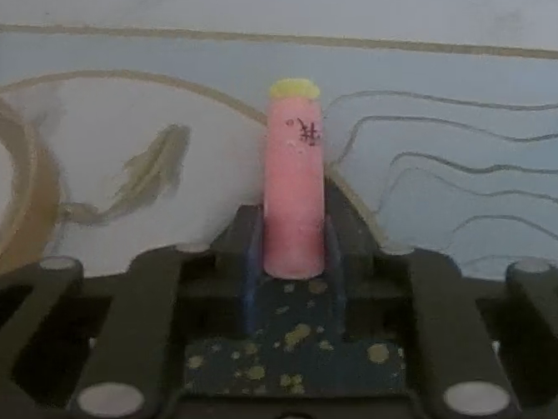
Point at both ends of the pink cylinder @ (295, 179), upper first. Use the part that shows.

(297, 79) and (294, 279)

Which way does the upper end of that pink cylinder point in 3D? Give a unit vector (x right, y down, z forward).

(0.03, -0.83, 0.55)

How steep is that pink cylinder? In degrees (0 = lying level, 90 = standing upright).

10 degrees.

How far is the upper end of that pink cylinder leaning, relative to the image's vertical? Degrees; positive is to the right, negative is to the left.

1

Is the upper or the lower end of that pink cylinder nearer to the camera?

Lower.

